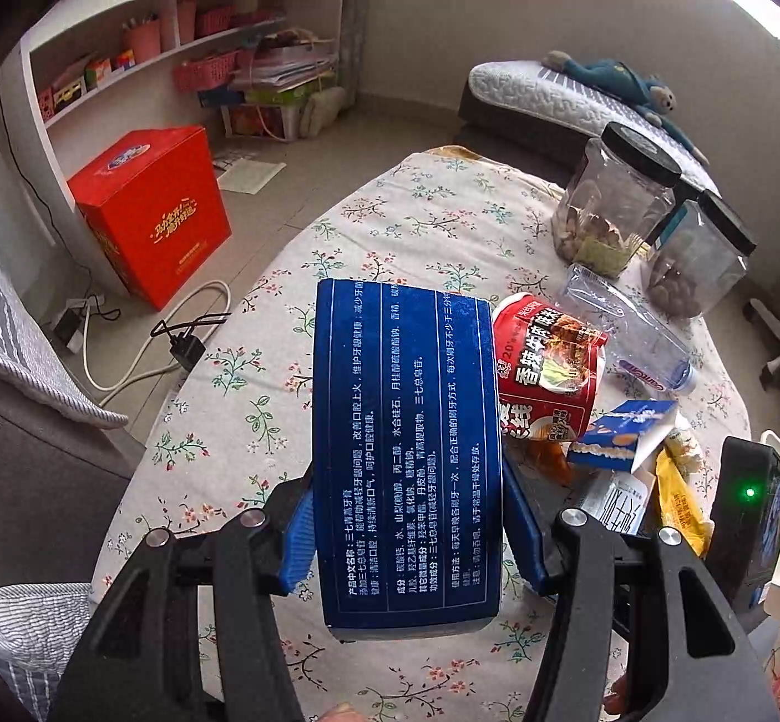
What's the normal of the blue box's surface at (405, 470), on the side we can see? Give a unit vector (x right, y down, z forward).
[0.11, -0.24, -0.96]
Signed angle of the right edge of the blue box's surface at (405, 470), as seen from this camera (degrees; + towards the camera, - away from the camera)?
-9
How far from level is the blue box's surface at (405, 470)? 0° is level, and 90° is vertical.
15°.
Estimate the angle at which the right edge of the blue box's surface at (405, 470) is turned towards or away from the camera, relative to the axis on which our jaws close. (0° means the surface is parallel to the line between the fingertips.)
9° away from the camera.
